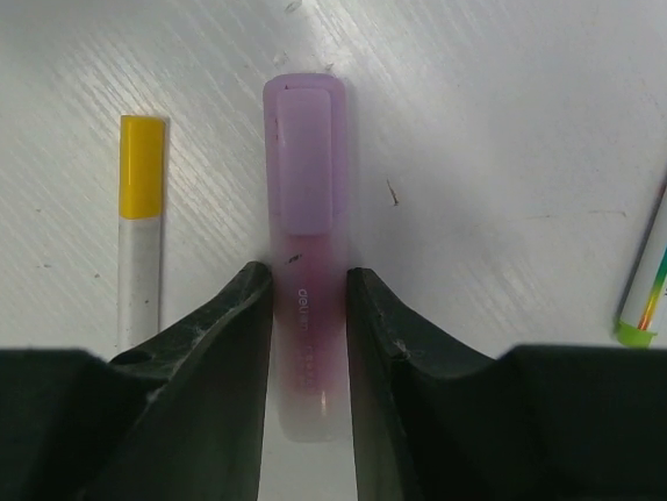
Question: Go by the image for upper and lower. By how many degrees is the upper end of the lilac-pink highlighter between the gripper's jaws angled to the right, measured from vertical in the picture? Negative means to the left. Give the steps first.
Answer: Ends: upper [308, 74]; lower [311, 440]
Result: 0

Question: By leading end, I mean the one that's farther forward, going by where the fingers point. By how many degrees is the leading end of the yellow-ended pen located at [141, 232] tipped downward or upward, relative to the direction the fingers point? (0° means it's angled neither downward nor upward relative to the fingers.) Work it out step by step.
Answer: Ends: upper [144, 116]; lower [138, 349]
Axis, lower to upper (right, down, forward): x=0.15, y=-0.92, z=-0.36
Fingers: x=-0.02, y=-0.81, z=0.59
Result: 58 degrees upward

